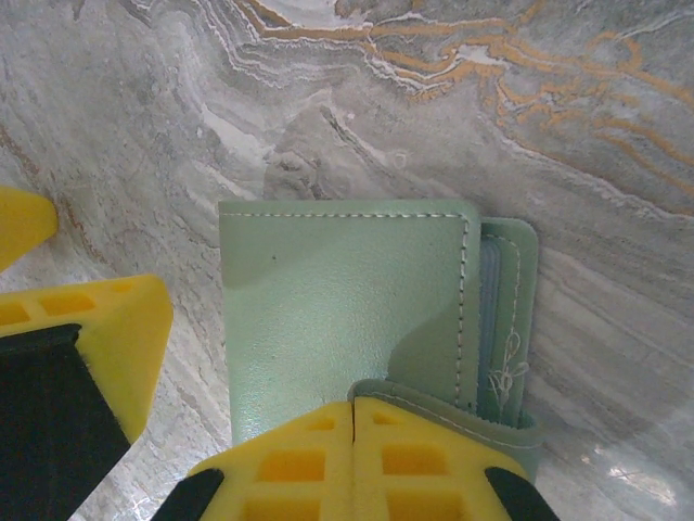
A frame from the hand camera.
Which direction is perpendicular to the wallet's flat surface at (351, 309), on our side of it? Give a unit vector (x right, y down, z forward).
x=-0.42, y=0.15, z=-0.89
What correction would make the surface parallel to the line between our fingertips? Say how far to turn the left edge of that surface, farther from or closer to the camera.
Turn it closer to the camera by 25 deg
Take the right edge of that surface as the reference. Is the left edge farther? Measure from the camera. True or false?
True
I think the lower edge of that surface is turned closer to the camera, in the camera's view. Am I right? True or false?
False
